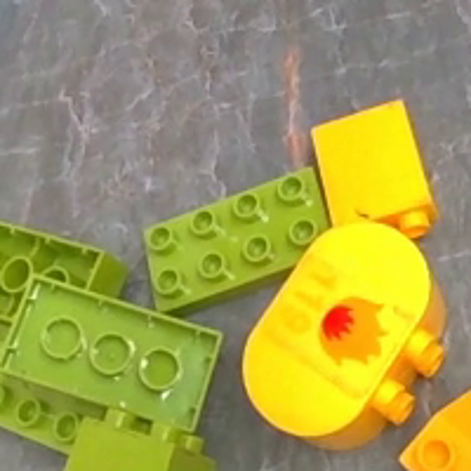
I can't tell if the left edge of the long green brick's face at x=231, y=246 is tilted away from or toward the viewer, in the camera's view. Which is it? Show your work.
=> Normal (right, down, forward): x=-0.37, y=-0.33, z=-0.87
Result: Away from the viewer.
